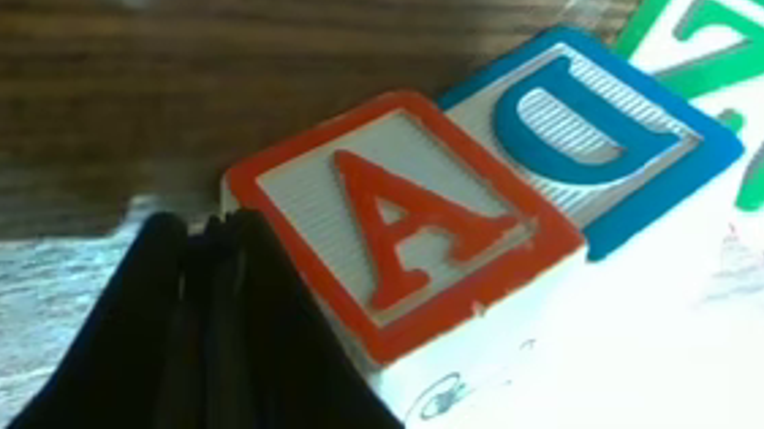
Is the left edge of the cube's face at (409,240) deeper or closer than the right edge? Closer.
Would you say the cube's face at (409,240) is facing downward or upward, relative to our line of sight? Up.
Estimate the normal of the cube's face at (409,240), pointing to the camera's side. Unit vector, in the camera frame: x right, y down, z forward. [0.14, -0.59, -0.79]
